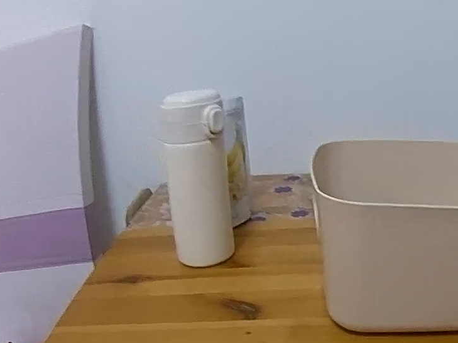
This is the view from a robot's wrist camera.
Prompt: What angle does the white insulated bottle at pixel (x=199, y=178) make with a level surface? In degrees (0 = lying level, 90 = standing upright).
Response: 88 degrees

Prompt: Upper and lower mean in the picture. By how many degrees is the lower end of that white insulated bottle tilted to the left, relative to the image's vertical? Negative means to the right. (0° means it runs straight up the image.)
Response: -6

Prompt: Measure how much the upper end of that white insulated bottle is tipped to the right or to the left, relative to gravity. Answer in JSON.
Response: {"direction": "none", "degrees": 0}

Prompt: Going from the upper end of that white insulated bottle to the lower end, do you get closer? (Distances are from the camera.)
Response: no

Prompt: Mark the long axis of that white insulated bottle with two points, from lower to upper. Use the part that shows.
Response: (x=210, y=266) and (x=191, y=90)

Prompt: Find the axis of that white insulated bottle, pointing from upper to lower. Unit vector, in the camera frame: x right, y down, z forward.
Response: [0.09, 0.95, 0.31]

